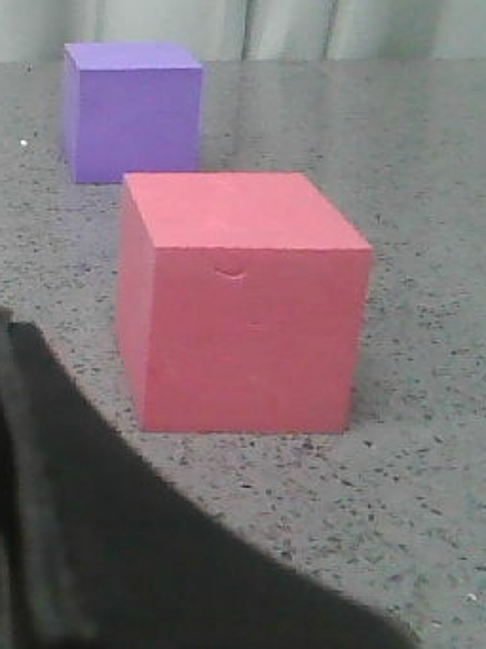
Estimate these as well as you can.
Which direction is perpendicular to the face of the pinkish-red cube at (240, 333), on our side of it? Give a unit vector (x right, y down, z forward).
x=0.21, y=0.50, z=-0.84

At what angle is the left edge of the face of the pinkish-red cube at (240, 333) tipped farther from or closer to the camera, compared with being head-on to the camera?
14 deg closer

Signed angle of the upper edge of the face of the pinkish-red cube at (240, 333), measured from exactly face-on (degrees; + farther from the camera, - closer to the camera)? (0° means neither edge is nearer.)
-31

